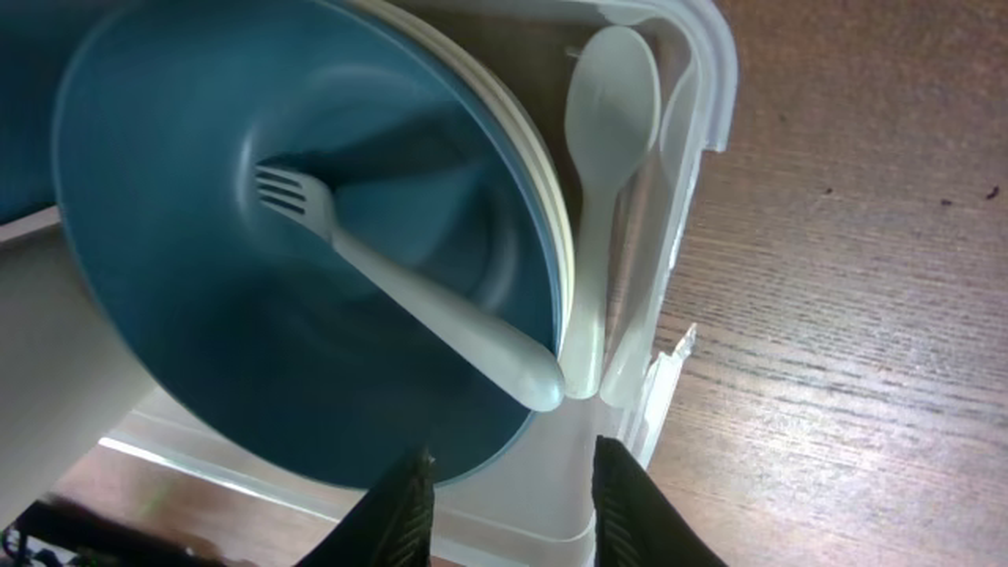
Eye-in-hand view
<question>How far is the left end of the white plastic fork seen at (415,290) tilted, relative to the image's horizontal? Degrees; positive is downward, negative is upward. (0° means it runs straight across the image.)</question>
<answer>-37</answer>
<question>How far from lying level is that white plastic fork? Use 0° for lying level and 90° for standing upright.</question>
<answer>29 degrees</answer>
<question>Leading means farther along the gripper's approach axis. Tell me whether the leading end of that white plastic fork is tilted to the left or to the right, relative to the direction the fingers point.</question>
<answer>left</answer>
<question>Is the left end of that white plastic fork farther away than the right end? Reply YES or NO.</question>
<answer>YES</answer>
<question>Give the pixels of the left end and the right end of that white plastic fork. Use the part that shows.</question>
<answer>(256,170) and (561,400)</answer>
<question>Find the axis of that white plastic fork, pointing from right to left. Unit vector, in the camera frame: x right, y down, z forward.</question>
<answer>[-0.70, -0.44, 0.57]</answer>
